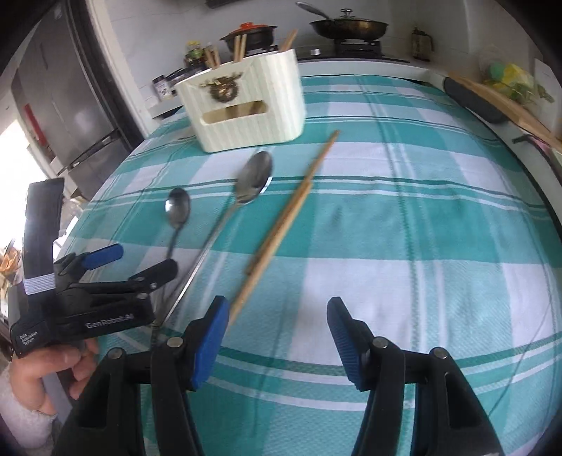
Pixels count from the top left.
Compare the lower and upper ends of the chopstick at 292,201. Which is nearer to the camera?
The lower end.
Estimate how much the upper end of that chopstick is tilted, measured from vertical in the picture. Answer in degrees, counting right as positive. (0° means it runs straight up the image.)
32
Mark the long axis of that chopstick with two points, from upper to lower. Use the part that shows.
338,130 and 246,274
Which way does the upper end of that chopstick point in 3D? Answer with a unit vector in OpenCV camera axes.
[0.45, -0.74, 0.50]
